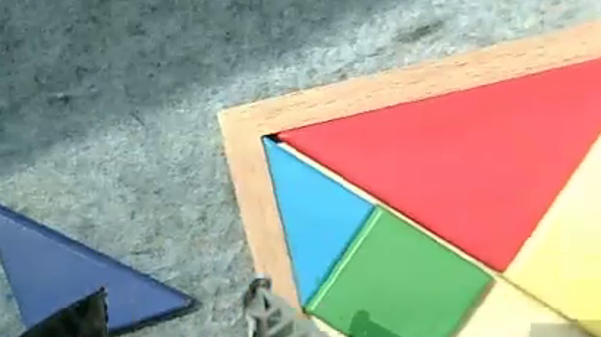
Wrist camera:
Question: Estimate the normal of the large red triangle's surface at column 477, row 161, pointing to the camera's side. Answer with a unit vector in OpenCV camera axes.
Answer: x=0.15, y=-0.01, z=-0.99

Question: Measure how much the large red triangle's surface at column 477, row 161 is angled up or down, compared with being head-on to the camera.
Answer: up by 1 deg

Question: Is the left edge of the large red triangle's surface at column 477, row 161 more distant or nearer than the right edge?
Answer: nearer

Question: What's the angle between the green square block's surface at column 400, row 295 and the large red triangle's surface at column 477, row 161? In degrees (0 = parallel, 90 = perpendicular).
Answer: 1 deg

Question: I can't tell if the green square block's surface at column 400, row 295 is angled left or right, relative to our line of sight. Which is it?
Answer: right

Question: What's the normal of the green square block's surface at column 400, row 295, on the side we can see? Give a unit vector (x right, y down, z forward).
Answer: x=0.14, y=0.01, z=-0.99

